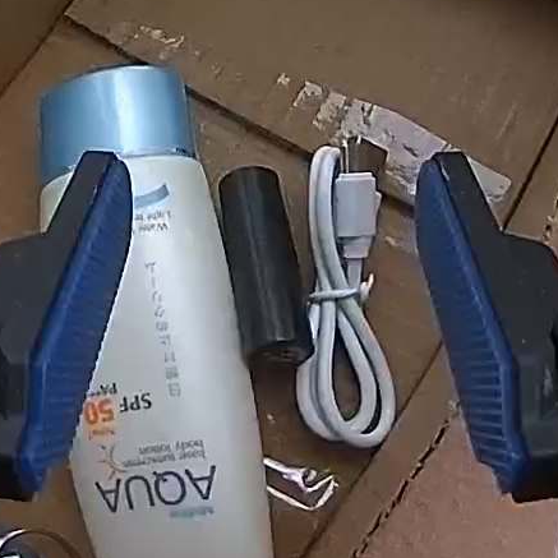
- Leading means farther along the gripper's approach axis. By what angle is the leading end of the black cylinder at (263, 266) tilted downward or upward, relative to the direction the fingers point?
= 25° up
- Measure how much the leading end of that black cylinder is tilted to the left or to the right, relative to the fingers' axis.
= 11° left
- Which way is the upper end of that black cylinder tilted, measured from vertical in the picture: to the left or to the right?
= left
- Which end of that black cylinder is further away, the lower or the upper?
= upper
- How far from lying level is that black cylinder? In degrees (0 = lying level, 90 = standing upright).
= 12°
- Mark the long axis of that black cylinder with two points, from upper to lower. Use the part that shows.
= (244, 166) and (282, 365)
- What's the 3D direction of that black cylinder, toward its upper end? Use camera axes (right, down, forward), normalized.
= x=-0.17, y=-0.88, z=0.45
